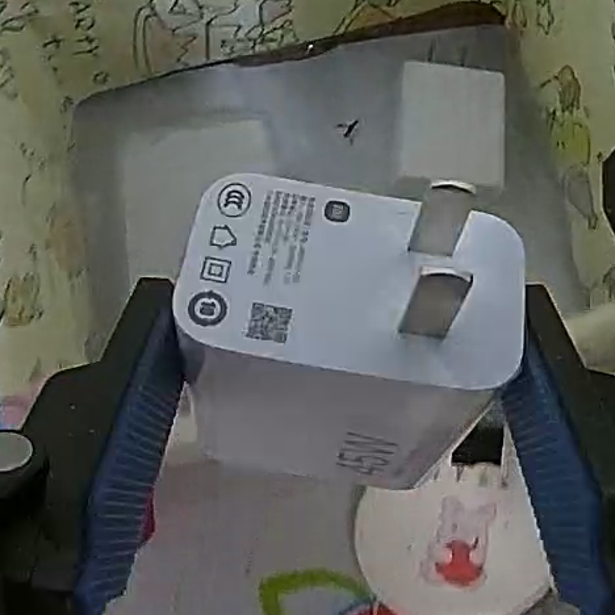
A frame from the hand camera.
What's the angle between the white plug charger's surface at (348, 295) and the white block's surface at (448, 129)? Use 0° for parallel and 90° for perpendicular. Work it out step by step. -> Normal (right, down, forward): (0.01, -0.42, -0.91)
Other normal: (0.05, -0.17, -0.98)
Result: 15 degrees
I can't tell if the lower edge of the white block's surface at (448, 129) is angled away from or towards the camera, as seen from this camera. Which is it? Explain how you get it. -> Normal (right, down, forward): (0.05, -0.17, -0.98)
Result: towards
